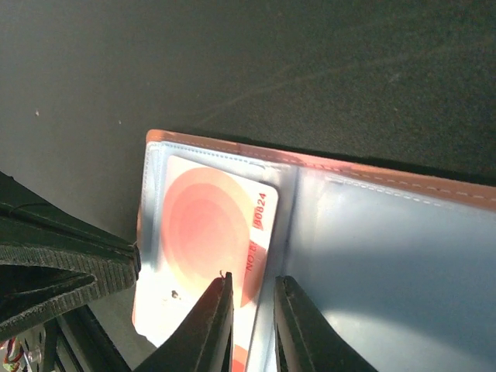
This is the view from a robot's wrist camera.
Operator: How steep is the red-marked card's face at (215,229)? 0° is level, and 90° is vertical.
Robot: 3°
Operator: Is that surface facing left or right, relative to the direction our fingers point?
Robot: Left
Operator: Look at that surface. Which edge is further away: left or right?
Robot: Left
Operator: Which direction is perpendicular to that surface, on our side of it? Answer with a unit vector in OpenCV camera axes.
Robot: x=-0.61, y=0.06, z=-0.79
